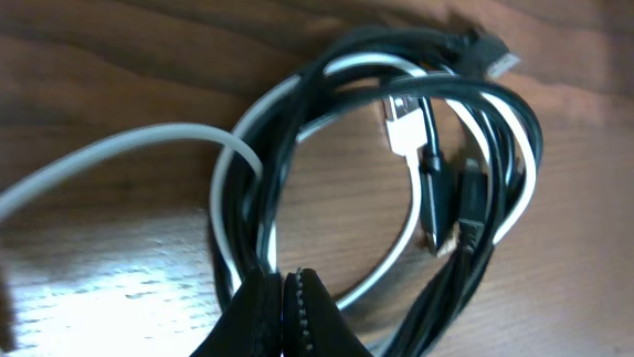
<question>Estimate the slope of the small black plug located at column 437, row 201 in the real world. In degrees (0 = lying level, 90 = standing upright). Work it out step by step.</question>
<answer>Ends: lower column 439, row 254; upper column 435, row 149
Axis, upper to lower (right, down, forward): x=0.13, y=0.93, z=0.35
Up: x=0.48, y=0.23, z=-0.85
Result: 1°</answer>
